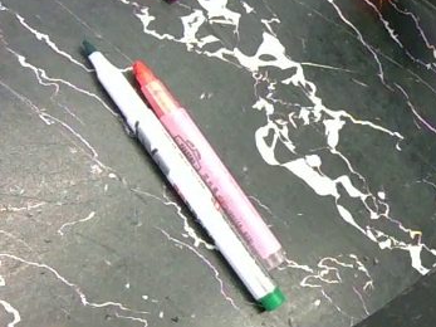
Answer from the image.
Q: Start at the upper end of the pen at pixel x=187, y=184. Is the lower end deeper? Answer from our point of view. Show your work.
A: Ends: lower x=275, y=308; upper x=86, y=41
Axis, upper to lower (right, down, forward): [0.52, 0.84, -0.14]
Result: no
